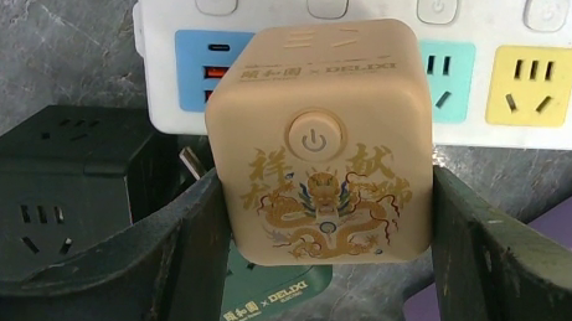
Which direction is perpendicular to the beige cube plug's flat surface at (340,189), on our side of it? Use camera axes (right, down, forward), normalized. [-0.17, 0.50, -0.85]
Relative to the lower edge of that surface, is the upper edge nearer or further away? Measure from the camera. nearer
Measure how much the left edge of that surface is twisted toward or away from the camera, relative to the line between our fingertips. away by 4°
